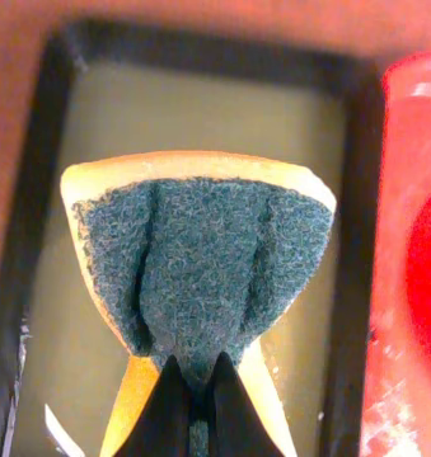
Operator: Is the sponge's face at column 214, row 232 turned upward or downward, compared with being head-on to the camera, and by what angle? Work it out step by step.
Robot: Normal (right, down, forward): (0.14, 0.13, -0.98)
Result: 8 degrees down
